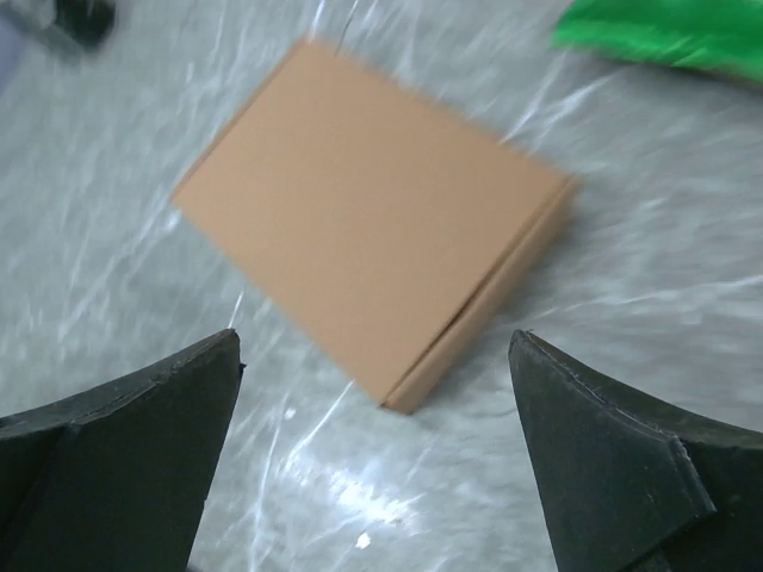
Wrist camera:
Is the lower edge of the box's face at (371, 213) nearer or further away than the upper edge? Nearer.
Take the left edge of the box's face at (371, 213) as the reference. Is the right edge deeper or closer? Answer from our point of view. Closer.
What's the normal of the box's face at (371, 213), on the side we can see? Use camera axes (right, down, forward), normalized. (-0.33, -0.27, -0.91)
